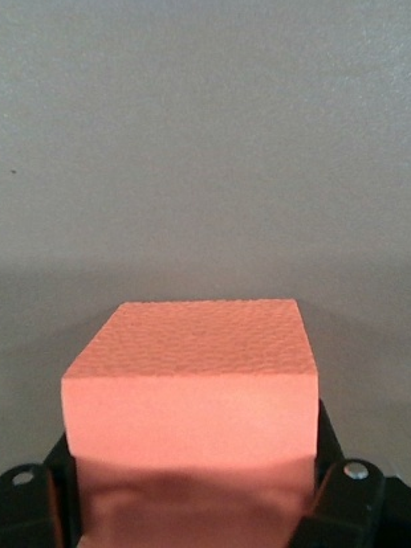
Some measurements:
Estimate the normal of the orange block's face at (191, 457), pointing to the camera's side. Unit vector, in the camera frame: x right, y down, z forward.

x=-0.08, y=0.22, z=-0.97

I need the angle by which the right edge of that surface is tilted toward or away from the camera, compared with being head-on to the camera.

Toward the camera by 6 deg

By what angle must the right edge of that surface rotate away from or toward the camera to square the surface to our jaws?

Turn it away from the camera by 2 deg

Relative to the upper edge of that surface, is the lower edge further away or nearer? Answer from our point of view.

Further away

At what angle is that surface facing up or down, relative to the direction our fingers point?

Down by 2 deg

